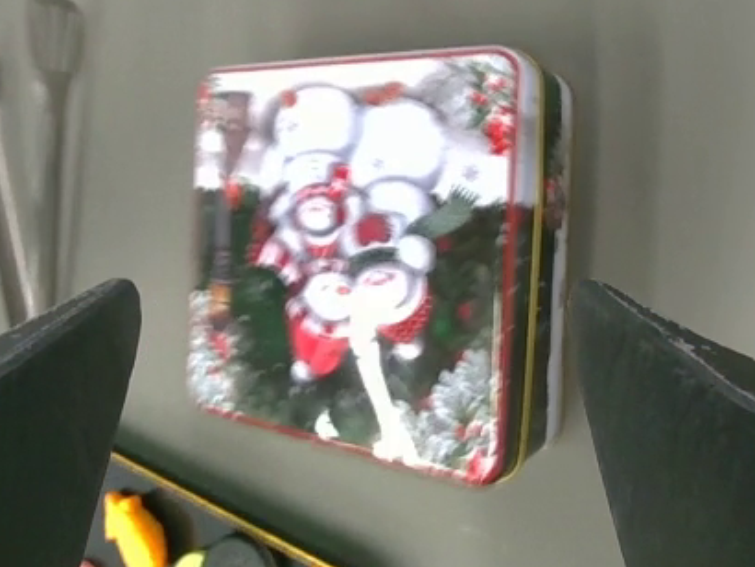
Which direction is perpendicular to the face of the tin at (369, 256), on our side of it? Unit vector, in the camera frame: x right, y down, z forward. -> [-0.52, 0.06, -0.85]
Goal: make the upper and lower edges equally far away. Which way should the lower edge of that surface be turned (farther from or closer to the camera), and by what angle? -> turn it 2 degrees closer to the camera
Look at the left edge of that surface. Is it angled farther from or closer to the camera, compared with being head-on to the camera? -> farther from the camera
